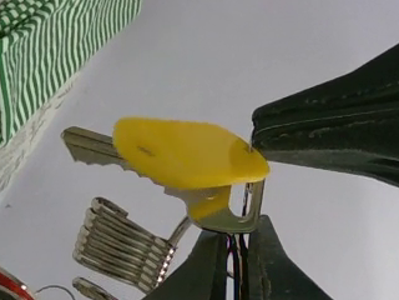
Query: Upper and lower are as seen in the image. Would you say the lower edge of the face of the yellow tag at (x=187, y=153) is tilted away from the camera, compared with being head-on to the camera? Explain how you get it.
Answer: Normal (right, down, forward): (0.33, -0.56, -0.76)
Result: No
